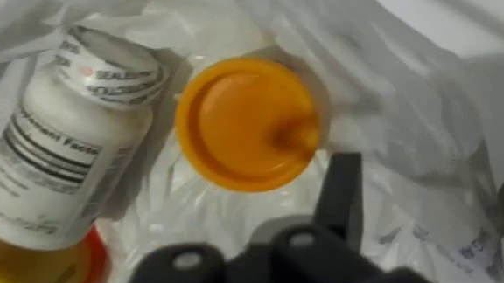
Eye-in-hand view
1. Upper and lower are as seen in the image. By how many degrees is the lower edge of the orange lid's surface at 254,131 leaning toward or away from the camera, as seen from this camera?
18° away from the camera.
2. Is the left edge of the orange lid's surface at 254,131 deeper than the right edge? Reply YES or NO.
YES
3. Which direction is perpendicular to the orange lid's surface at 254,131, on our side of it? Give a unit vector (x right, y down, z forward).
[-0.25, 0.31, -0.92]
